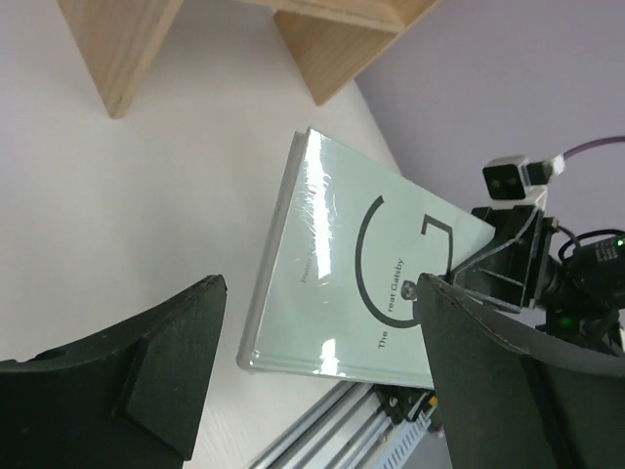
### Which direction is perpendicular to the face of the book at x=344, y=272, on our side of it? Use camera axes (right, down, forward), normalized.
(0.55, -0.02, -0.83)

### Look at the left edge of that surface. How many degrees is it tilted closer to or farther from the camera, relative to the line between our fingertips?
35 degrees closer

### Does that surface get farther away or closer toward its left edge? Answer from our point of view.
Closer

